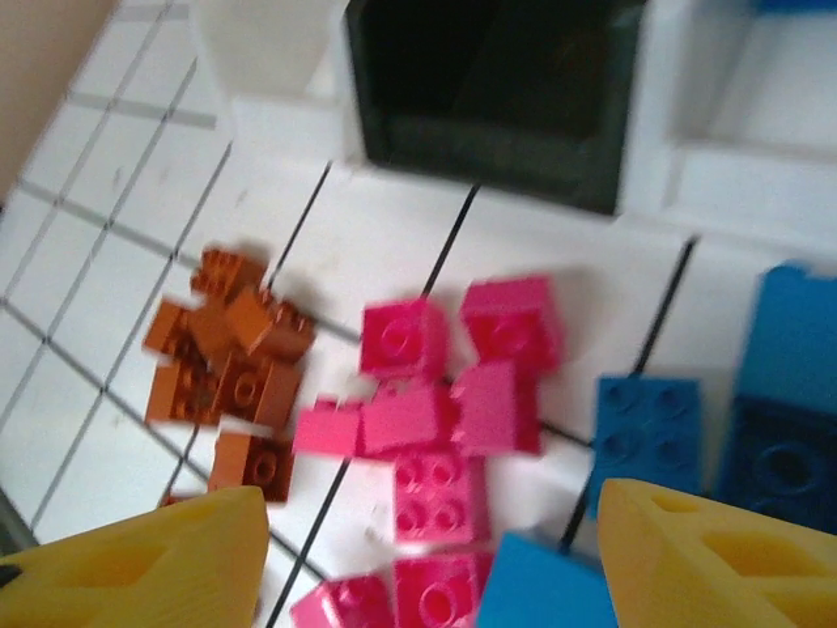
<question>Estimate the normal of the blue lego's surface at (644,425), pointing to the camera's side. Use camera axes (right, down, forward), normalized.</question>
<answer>(-0.46, -0.31, -0.83)</answer>
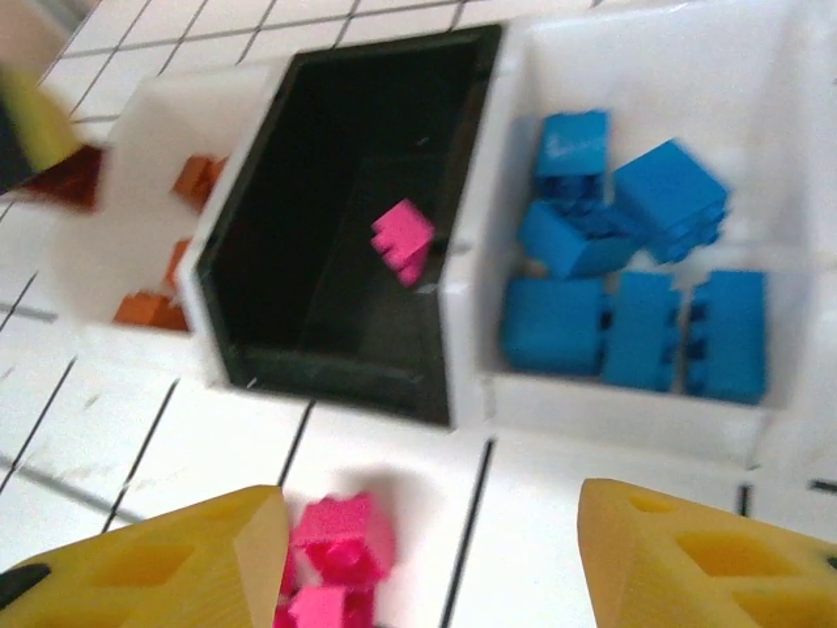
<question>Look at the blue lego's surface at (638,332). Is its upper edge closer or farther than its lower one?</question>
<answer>Farther.</answer>
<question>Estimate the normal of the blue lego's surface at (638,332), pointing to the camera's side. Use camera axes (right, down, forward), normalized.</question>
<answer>(-0.26, -0.44, -0.86)</answer>
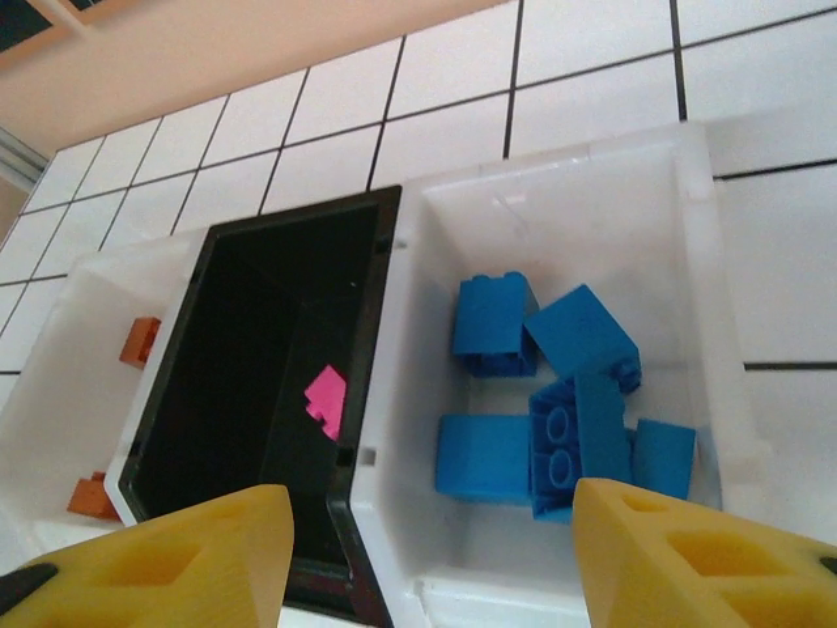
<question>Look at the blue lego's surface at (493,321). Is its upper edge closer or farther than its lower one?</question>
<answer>Farther.</answer>
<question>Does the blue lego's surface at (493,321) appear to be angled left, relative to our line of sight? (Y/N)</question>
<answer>Y</answer>
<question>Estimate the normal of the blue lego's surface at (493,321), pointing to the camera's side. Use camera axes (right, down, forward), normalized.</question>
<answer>(-0.37, -0.47, -0.80)</answer>
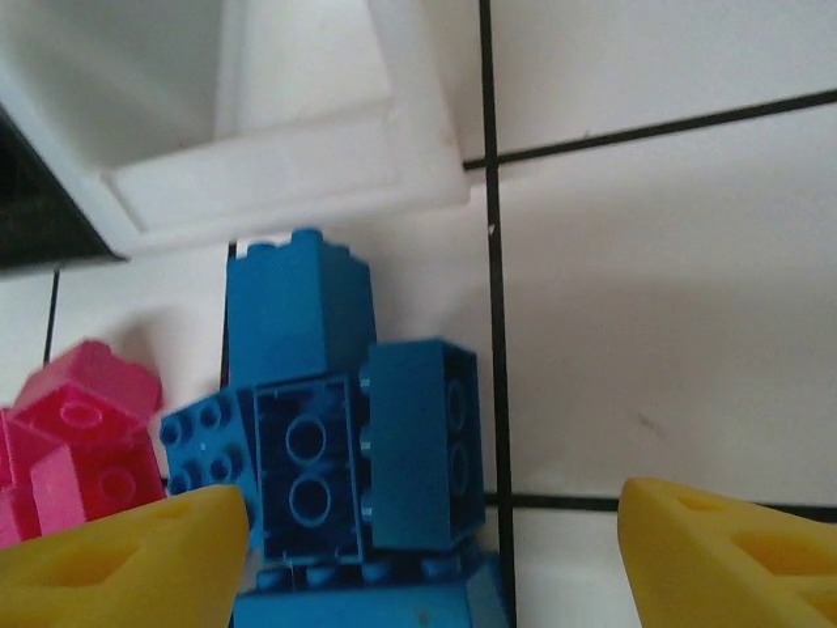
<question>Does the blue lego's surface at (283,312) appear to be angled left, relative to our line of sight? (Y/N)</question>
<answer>Y</answer>
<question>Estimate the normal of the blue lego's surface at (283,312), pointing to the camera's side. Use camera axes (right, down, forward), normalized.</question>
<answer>(-0.37, -0.19, -0.91)</answer>
